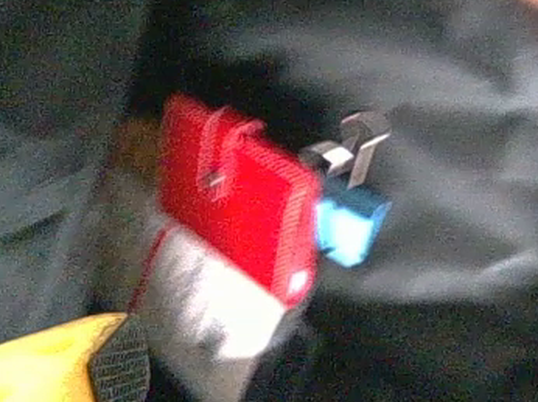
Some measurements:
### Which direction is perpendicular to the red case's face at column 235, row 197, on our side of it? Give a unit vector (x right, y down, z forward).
[-0.72, 0.34, -0.60]

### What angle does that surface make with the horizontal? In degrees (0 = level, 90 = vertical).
18 degrees

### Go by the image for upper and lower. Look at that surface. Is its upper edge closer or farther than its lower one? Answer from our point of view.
closer

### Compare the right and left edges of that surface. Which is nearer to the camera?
right

